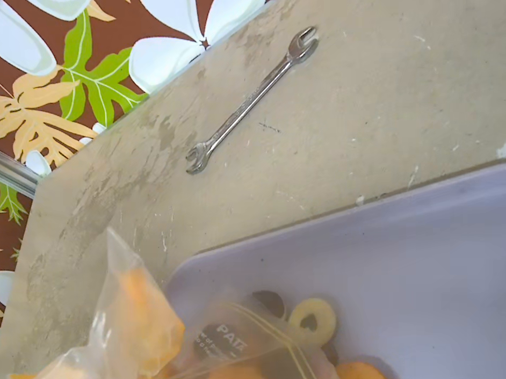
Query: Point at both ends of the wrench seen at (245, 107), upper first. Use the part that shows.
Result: (317, 30) and (186, 170)
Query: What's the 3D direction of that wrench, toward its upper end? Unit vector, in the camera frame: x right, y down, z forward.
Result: [0.76, -0.62, -0.18]
